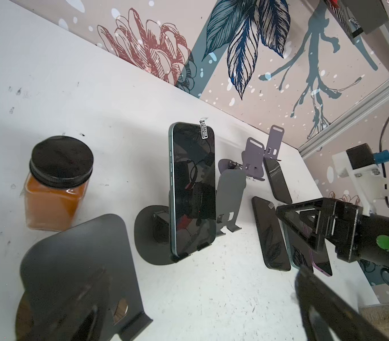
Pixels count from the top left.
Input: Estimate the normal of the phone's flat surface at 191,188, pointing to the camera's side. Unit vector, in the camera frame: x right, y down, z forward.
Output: x=0.67, y=0.02, z=-0.74
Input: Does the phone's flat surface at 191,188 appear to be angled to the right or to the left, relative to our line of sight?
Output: right
